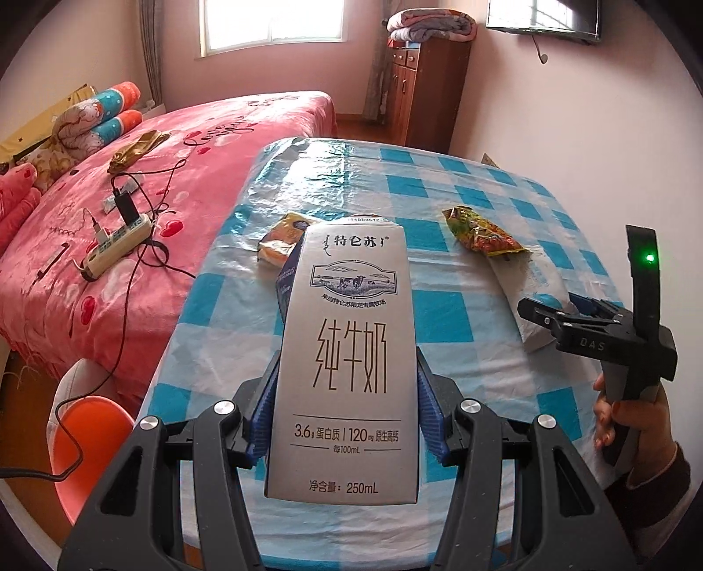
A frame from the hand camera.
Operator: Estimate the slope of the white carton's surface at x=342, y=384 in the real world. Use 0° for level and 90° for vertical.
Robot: 6 degrees
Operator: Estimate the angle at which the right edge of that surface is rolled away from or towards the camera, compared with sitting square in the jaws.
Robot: 4 degrees away from the camera
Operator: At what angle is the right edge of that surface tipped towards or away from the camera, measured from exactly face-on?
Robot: 4 degrees away from the camera
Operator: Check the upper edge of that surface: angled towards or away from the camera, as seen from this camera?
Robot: Away from the camera
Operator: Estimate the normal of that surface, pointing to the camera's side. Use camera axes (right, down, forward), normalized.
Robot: x=0.09, y=-0.53, z=-0.84
